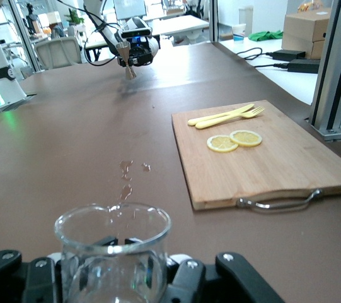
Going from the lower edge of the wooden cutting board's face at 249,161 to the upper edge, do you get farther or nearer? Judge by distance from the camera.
farther
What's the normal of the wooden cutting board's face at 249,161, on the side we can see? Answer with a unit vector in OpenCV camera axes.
x=-0.09, y=-0.84, z=-0.54
